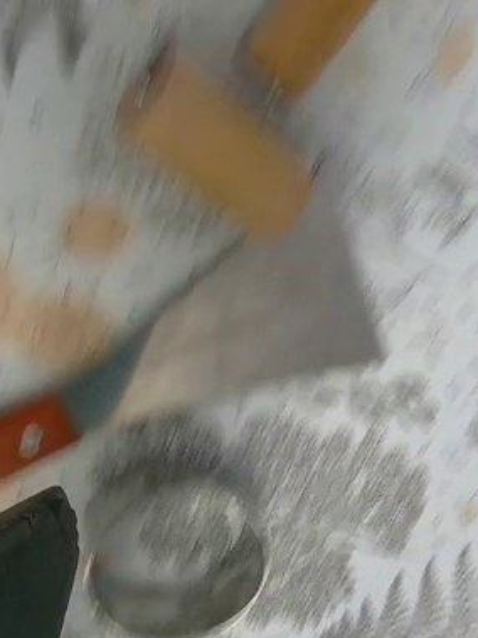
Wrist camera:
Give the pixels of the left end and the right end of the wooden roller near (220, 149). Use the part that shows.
(137, 76) and (298, 217)
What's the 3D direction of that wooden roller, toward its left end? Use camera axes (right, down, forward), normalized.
[-0.70, -0.48, -0.54]
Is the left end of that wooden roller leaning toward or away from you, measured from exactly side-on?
toward me
